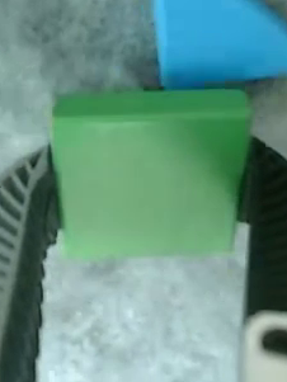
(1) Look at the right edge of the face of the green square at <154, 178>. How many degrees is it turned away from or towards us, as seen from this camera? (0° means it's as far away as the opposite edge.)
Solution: 3° away from us
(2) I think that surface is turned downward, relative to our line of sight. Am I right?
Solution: Yes
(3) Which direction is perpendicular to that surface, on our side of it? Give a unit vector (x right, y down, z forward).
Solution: [0.02, 0.64, -0.77]
